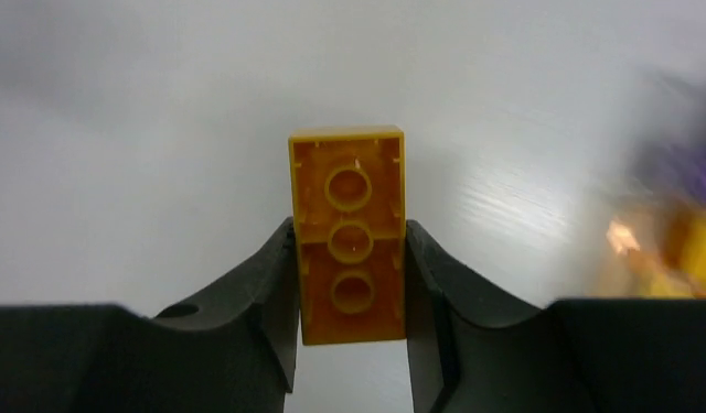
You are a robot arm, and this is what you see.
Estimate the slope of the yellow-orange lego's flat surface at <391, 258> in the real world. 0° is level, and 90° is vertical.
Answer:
17°
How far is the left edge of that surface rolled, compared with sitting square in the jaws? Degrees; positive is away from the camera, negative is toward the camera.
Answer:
-1
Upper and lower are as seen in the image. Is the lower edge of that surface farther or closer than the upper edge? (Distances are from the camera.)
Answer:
Farther
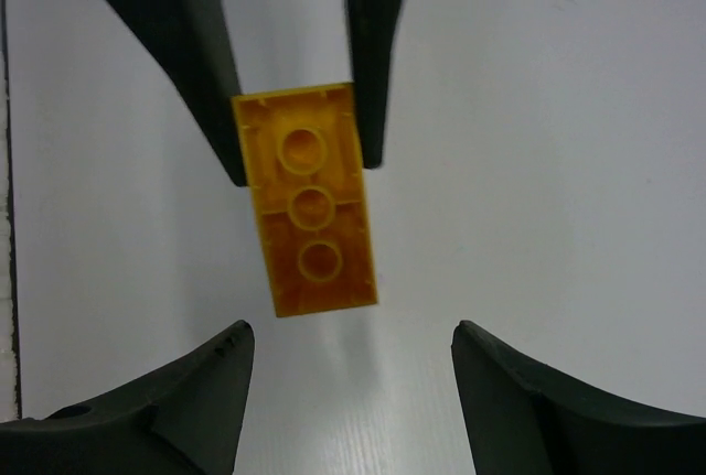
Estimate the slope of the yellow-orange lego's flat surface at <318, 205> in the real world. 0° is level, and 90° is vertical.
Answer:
24°
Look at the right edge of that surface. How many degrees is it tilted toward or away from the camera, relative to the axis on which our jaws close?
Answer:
4° away from the camera
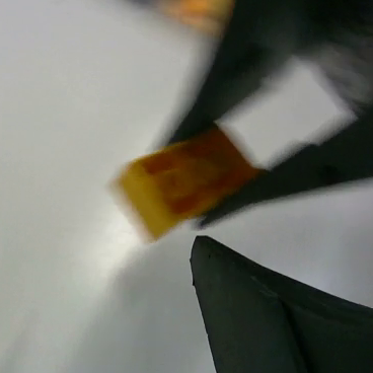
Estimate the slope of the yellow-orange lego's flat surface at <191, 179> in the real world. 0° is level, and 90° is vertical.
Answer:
22°
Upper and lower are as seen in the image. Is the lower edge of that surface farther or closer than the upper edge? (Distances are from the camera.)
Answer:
Closer
